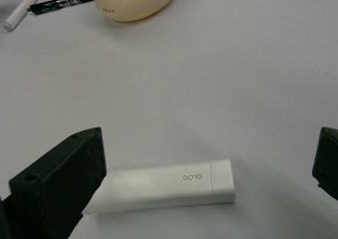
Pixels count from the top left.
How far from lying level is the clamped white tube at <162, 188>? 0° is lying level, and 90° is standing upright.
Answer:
1°
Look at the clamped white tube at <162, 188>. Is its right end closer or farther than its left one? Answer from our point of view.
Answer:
Closer
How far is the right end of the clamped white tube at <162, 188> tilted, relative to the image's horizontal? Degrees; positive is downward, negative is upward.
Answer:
-7
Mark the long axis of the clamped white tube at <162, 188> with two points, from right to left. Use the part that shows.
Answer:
<233, 179> and <84, 197>
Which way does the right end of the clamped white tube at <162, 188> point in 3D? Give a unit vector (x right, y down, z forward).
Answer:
[0.95, -0.17, -0.25]
